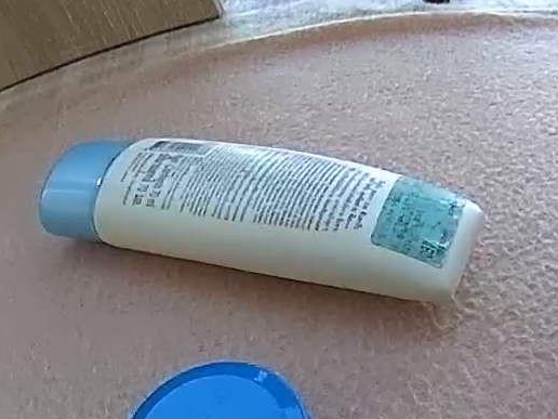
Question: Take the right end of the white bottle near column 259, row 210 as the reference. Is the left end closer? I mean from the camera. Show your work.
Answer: Ends: left column 39, row 189; right column 475, row 258
Axis, right to left (right, down, forward): x=-0.89, y=-0.14, z=0.43
Result: No

